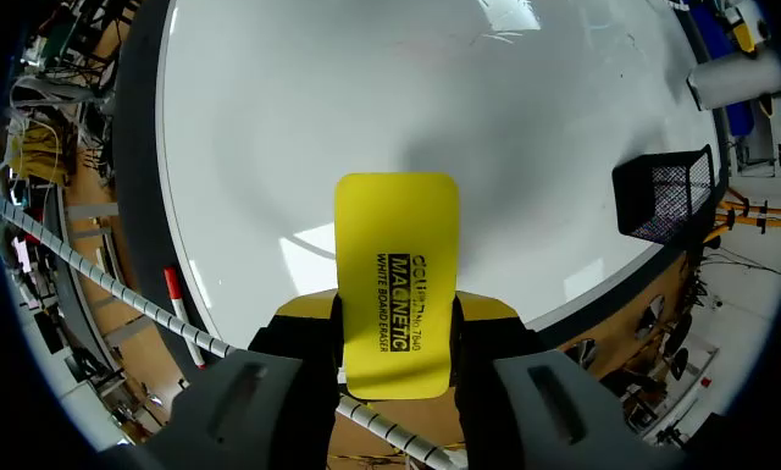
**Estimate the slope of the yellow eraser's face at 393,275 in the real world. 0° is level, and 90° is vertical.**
7 degrees

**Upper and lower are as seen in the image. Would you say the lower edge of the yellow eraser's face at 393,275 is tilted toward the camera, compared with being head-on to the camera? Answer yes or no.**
no

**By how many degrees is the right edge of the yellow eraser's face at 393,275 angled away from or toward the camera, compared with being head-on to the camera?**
away by 1 degree

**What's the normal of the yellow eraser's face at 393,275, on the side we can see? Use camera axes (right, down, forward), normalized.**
[0.01, 0.11, -0.99]

